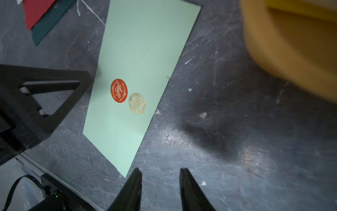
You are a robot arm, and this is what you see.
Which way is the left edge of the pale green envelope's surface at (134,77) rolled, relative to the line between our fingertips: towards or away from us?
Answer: away
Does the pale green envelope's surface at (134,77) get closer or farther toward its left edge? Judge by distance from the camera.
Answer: farther
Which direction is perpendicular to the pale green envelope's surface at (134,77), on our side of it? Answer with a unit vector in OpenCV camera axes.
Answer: x=-0.38, y=0.16, z=-0.91
